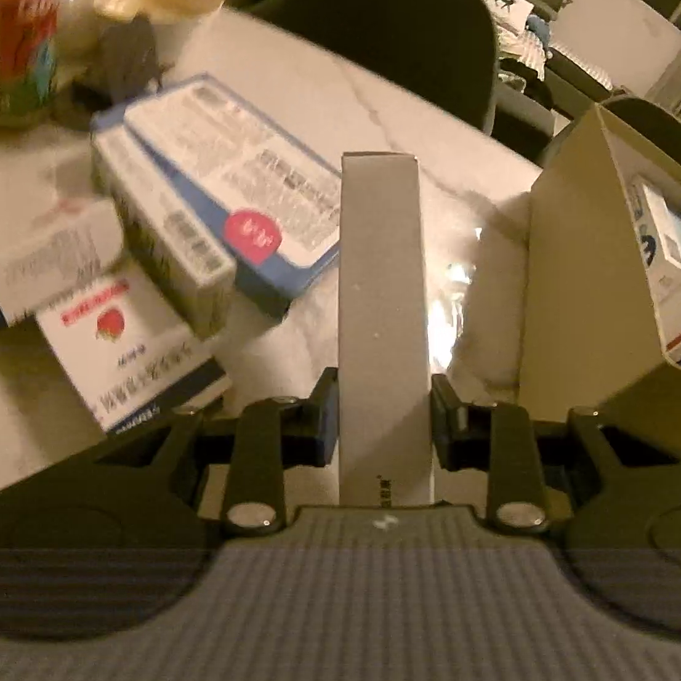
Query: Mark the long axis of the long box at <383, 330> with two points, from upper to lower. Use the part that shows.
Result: <379, 152> and <386, 507>
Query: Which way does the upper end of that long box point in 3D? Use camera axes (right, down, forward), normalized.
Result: x=0.00, y=-0.99, z=0.15
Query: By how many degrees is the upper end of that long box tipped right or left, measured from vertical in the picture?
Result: 1 degree left.
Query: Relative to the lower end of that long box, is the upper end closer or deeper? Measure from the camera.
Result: Deeper.
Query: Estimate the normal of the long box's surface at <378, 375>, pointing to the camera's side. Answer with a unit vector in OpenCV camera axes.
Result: x=-0.09, y=-0.16, z=-0.98
